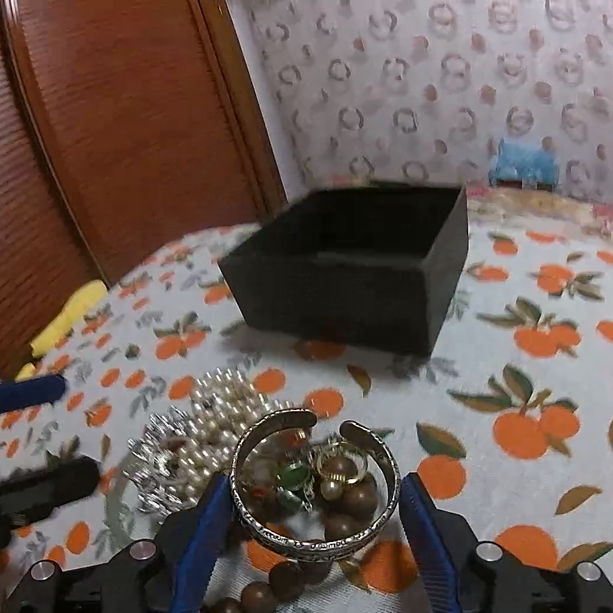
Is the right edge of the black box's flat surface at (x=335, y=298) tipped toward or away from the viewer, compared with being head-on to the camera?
toward

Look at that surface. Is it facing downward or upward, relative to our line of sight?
down

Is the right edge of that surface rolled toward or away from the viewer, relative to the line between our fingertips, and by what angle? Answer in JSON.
{"direction": "toward", "degrees": 28}

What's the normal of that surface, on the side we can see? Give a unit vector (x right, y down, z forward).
(-0.48, 0.60, -0.64)

